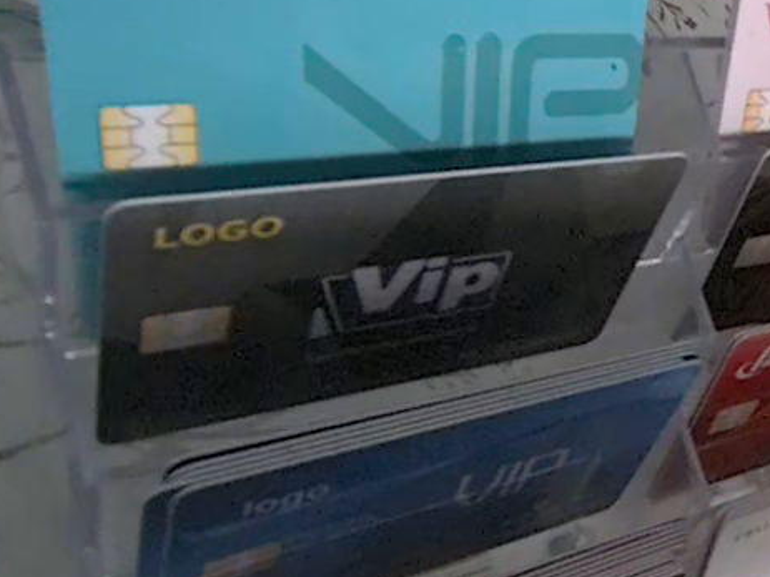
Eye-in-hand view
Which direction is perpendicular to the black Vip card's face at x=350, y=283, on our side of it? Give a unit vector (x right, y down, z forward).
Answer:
[0.33, 0.77, -0.54]
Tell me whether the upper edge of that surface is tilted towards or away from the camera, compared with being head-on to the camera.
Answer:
Towards the camera
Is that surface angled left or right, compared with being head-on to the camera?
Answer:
Right
